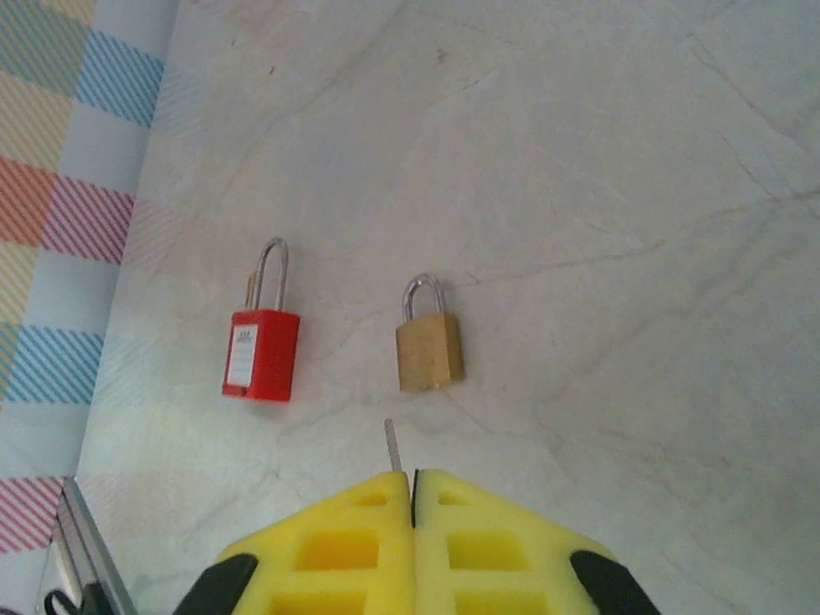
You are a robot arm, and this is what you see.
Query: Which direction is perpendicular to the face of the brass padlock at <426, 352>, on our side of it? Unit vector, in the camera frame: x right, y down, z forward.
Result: (-0.71, -0.17, -0.69)
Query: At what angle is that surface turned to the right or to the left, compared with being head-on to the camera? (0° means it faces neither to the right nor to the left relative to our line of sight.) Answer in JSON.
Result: {"direction": "left", "degrees": 43}
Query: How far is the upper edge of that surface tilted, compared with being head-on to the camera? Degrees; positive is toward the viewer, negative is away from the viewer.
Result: -8
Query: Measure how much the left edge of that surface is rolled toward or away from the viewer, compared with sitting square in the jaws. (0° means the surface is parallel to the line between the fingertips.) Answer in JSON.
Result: {"direction": "away", "degrees": 45}
